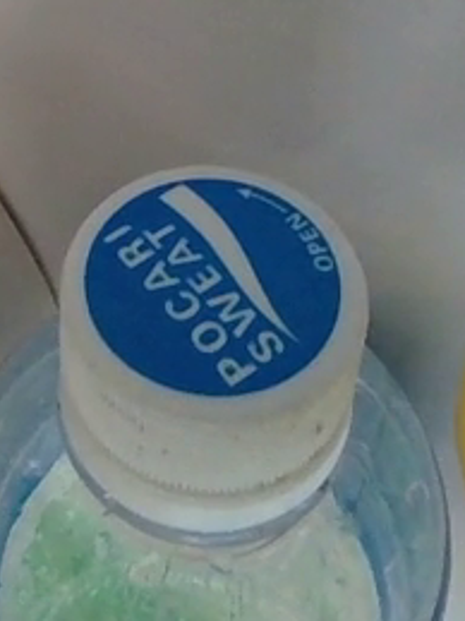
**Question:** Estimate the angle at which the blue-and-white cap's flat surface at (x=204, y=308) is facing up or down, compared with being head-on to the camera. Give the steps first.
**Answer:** Normal (right, down, forward): x=0.01, y=-0.42, z=-0.91
Result: Up by 25 degrees.

